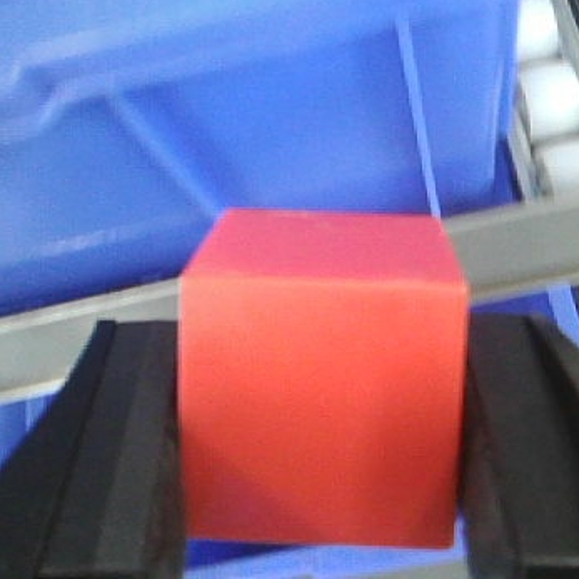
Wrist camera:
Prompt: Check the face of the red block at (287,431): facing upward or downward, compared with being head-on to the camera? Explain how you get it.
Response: Normal (right, down, forward): [-0.01, 0.36, -0.93]
Result: Down.

